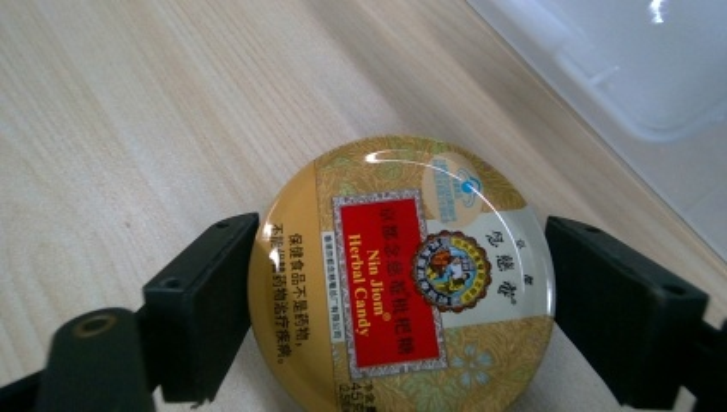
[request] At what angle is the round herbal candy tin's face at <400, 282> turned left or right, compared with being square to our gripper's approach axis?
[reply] 0 deg
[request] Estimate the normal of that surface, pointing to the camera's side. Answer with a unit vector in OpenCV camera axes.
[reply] x=0.01, y=-0.25, z=-0.97
